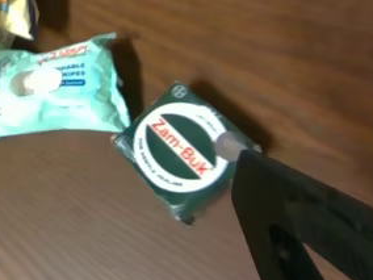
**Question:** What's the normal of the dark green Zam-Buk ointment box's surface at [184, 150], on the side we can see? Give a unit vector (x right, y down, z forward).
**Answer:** [-0.17, -0.26, -0.95]

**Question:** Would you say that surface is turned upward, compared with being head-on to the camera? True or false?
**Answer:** True

